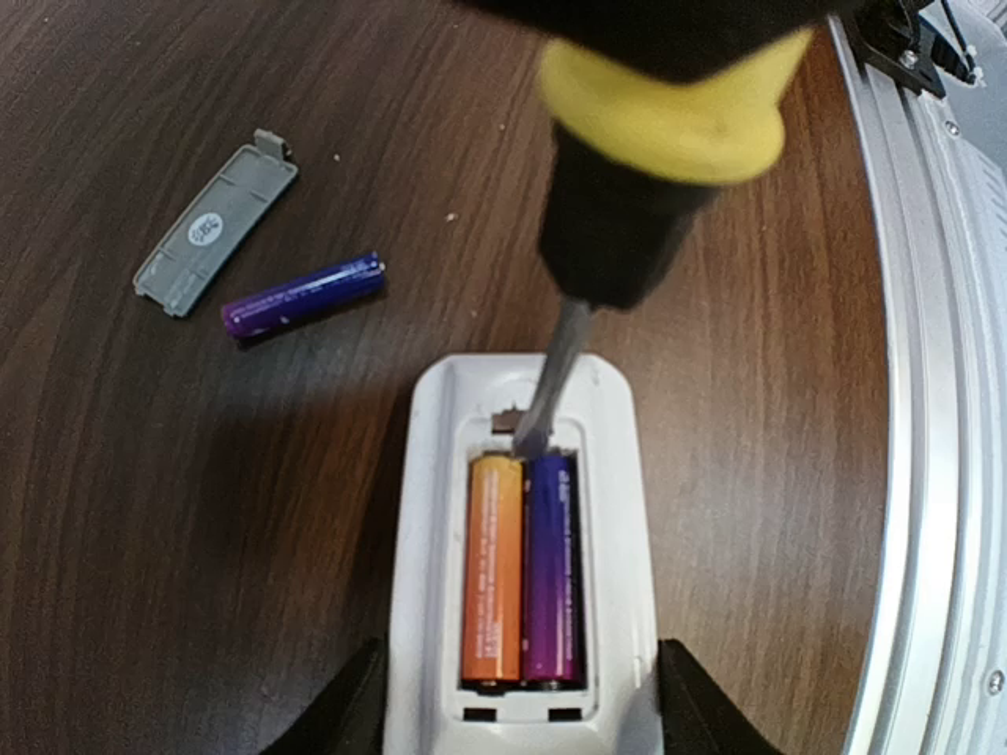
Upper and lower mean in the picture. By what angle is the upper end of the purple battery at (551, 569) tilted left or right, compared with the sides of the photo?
right by 2°
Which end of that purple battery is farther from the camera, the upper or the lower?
upper
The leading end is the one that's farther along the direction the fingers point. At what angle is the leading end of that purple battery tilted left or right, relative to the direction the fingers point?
right by 3°
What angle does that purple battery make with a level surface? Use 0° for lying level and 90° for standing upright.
20°
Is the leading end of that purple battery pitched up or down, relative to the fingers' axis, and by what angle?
up by 30°
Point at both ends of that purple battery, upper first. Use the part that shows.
(554, 453) and (547, 684)
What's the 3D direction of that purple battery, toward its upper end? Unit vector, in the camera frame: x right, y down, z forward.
x=0.07, y=-0.80, z=0.60
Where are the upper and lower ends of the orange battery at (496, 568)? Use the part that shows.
(500, 455) and (492, 682)
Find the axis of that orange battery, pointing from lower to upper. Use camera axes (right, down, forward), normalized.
x=0.03, y=-0.80, z=0.61
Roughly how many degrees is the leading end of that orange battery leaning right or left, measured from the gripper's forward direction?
right by 1°
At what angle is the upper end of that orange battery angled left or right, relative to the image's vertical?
right by 2°
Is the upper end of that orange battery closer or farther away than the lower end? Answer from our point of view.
farther away
